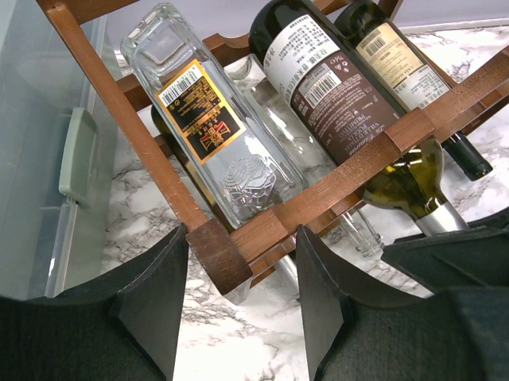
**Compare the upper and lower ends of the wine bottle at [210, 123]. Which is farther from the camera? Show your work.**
Ends: upper [141, 16]; lower [269, 213]
Axis, lower to upper (right, down, forward): x=-0.53, y=-0.82, z=0.22
Result: The upper end.

